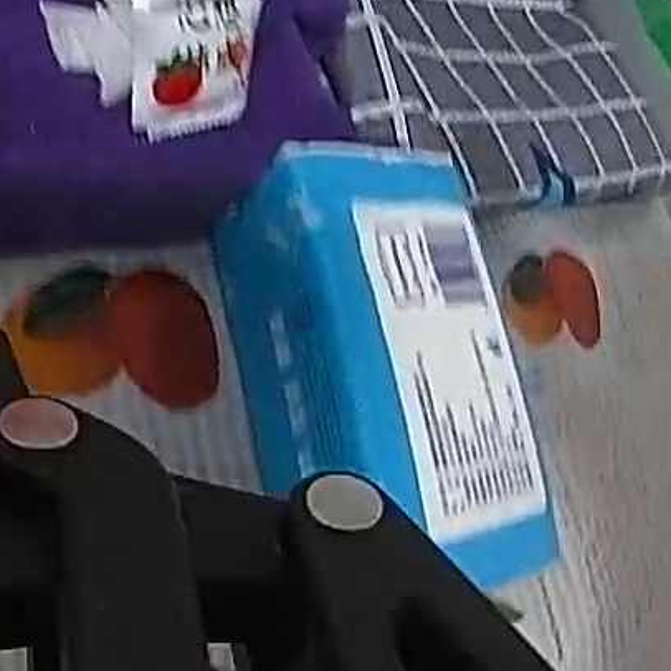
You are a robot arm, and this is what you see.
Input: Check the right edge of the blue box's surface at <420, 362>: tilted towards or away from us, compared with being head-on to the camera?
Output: Away from us.
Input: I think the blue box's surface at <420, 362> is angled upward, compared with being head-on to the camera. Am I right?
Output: Yes.
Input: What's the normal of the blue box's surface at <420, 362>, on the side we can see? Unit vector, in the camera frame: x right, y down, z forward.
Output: x=0.62, y=-0.38, z=-0.69
